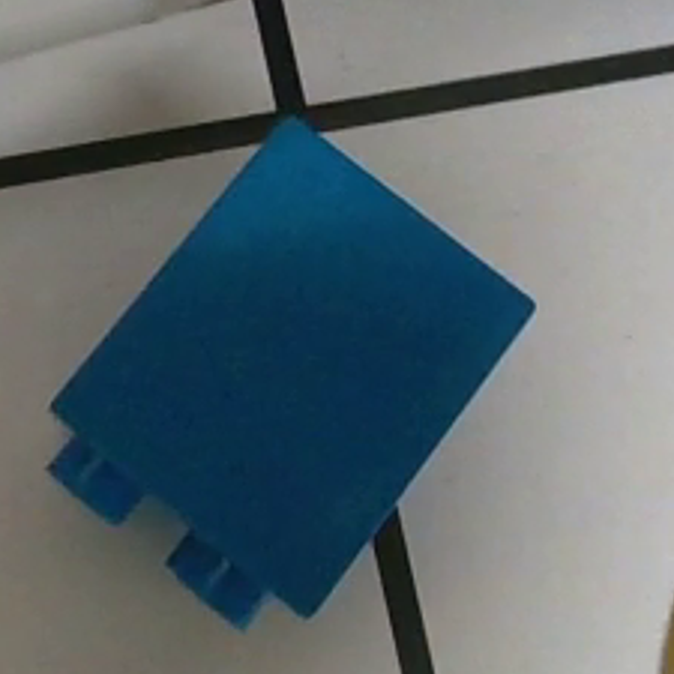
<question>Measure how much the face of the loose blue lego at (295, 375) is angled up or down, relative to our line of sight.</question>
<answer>5 degrees up</answer>
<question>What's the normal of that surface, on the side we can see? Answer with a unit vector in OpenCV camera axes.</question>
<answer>(0.17, -0.12, -0.98)</answer>
